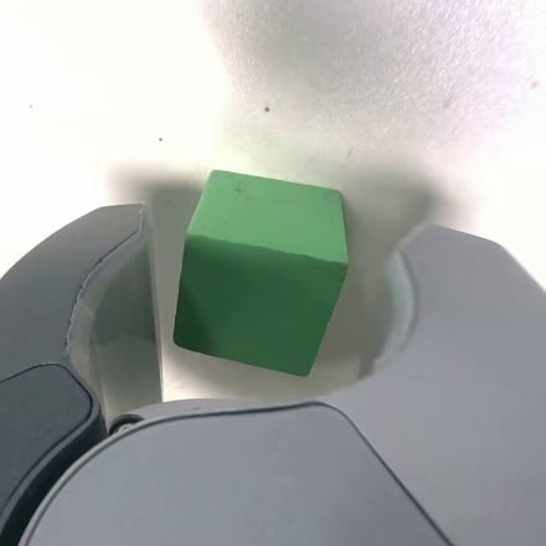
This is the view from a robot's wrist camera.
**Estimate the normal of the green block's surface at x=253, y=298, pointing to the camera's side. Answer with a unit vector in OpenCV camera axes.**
x=-0.04, y=0.46, z=-0.89

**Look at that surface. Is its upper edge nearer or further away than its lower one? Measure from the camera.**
nearer

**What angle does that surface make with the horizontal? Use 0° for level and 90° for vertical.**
7°

